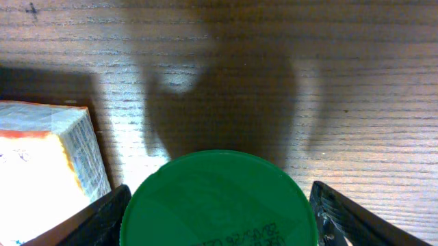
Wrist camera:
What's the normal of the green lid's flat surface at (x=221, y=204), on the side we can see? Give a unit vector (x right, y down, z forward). [0.04, -0.45, -0.89]
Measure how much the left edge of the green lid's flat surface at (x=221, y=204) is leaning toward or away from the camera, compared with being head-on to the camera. 3° toward the camera
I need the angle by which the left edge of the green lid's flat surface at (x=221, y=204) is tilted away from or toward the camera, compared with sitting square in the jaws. 2° toward the camera
